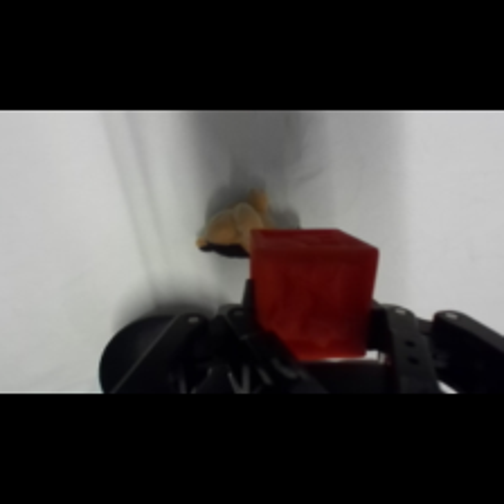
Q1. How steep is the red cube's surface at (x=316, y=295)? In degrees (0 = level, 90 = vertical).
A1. 3 degrees

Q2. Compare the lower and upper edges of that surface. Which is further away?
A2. the lower edge

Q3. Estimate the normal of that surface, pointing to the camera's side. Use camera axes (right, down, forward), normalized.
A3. [0.03, 0.19, -0.98]

